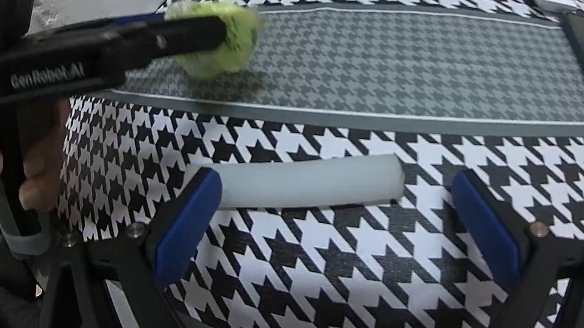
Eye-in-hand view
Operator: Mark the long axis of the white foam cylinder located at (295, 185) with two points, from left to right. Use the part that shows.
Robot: (187, 184) and (404, 176)
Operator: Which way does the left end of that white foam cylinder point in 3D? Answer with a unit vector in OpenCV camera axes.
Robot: [-0.96, 0.06, 0.26]
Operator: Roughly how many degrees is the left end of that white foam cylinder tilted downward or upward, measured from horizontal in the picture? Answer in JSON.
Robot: {"direction": "down", "degrees": 2}
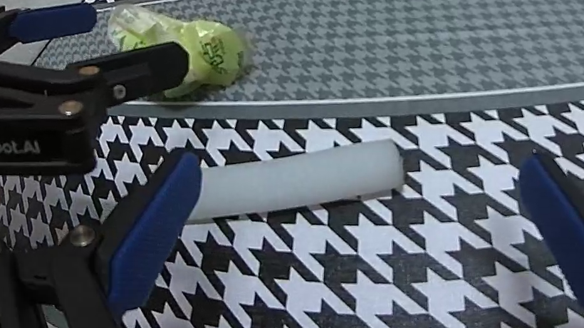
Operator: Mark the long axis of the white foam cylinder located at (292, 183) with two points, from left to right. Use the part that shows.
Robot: (183, 199) and (402, 160)
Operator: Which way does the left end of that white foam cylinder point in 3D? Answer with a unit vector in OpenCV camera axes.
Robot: [-0.96, 0.19, 0.20]
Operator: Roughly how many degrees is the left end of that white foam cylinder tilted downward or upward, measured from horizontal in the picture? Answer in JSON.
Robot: {"direction": "down", "degrees": 10}
